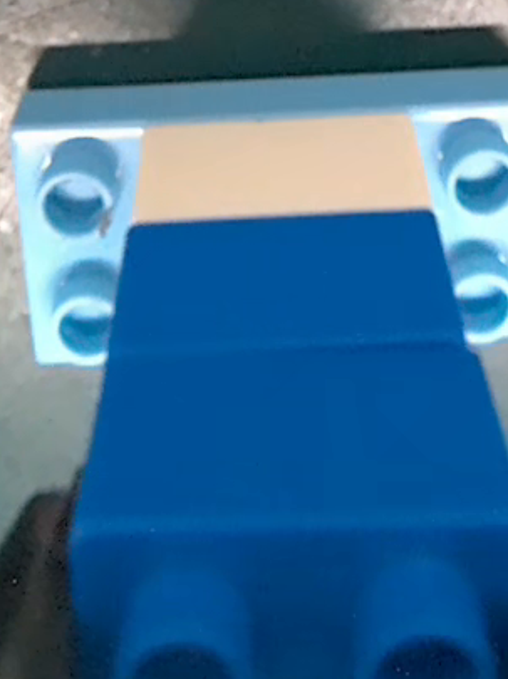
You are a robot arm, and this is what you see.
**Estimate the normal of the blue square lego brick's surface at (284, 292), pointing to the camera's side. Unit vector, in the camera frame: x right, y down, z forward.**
(-0.03, -0.80, -0.60)

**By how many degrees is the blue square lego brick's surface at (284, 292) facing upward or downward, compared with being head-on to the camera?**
55 degrees up

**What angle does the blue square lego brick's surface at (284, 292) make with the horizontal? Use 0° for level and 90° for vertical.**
89 degrees

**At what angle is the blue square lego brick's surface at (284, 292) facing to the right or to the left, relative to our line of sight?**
1 degree left

